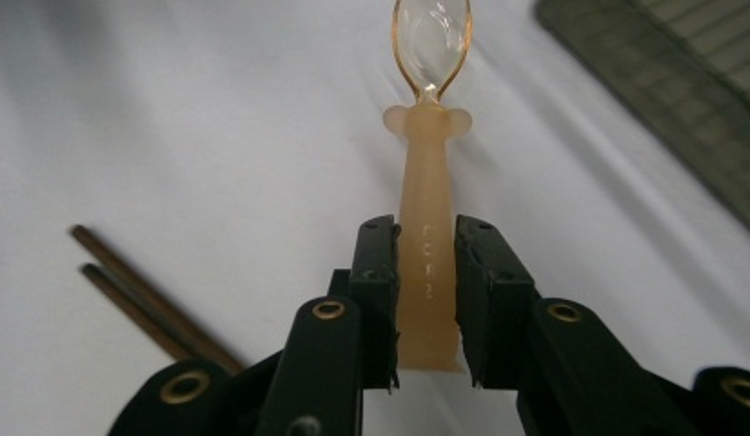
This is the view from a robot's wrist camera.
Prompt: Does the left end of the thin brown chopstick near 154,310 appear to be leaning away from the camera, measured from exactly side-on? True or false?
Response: true

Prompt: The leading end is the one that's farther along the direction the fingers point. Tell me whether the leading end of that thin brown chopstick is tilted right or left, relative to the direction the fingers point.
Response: left

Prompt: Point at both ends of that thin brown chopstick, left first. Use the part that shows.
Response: 65,233 and 234,378

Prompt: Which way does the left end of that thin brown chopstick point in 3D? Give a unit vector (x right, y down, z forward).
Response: x=-0.81, y=-0.52, z=0.26

